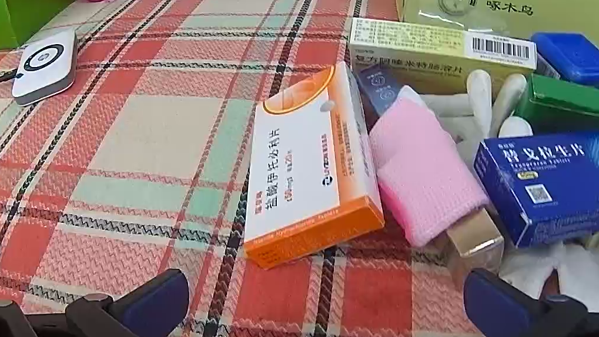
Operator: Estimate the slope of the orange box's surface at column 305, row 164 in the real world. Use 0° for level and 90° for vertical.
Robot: 28°.
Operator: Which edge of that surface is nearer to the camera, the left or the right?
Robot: Right.
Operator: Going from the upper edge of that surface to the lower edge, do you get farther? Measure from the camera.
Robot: No.
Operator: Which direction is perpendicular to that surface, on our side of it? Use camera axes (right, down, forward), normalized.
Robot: [-0.50, -0.58, -0.64]
